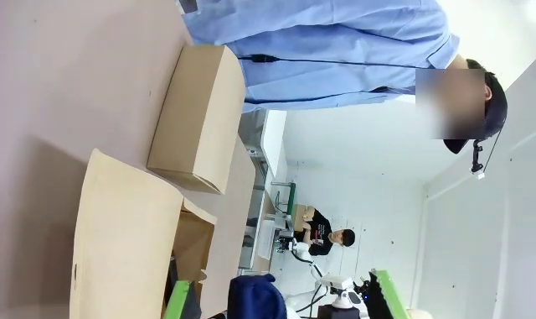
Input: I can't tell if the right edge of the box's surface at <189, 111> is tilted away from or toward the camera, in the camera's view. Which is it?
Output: Toward the camera.
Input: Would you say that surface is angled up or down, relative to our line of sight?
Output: Up.
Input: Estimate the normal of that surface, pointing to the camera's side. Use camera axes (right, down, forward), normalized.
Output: x=-0.15, y=-0.29, z=-0.95
